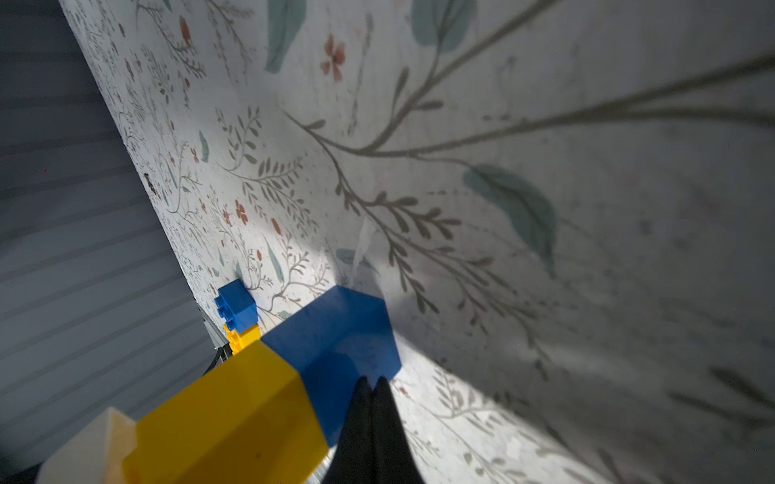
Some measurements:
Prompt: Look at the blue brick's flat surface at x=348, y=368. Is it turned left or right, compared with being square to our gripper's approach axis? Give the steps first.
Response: Normal (right, down, forward): [0.68, 0.10, -0.72]
Fingers: [-0.03, -0.46, 0.89]
Result: Right

